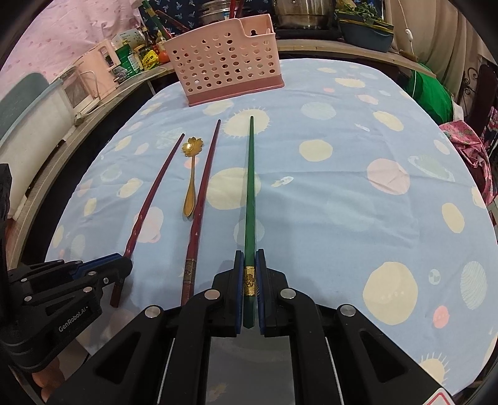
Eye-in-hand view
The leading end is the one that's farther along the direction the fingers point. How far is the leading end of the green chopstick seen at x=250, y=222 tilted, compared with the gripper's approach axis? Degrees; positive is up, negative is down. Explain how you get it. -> Ends: upper x=251, y=116; lower x=249, y=328
Axis, lower to upper (right, down, forward): [0.01, -0.78, 0.63]
Fingers: [0.01, -0.22, 0.98]
Result: 38
